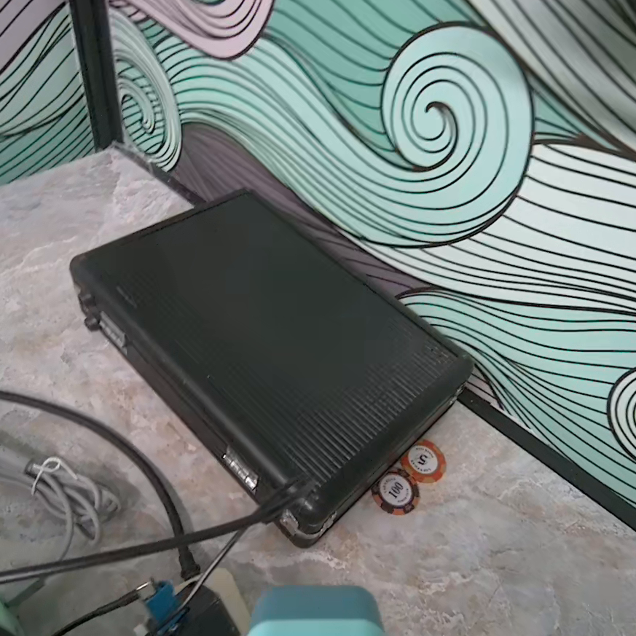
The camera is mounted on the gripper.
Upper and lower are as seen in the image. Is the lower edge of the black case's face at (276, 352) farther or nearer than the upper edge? nearer
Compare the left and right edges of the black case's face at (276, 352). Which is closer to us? the left edge
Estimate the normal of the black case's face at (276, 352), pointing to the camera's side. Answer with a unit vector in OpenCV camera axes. [0.19, -0.72, -0.67]
